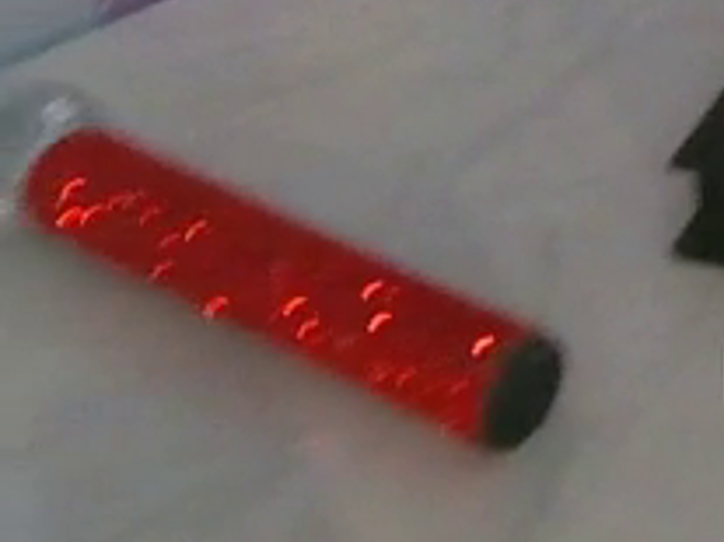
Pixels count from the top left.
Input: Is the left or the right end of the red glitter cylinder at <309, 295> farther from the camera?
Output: left
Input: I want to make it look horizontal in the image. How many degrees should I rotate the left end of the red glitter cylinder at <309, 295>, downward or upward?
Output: turn it down by 27°
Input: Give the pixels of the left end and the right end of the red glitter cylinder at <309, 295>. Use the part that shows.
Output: <37, 159> and <545, 414>
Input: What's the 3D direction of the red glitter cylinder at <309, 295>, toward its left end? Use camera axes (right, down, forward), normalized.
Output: (-0.70, -0.39, 0.60)
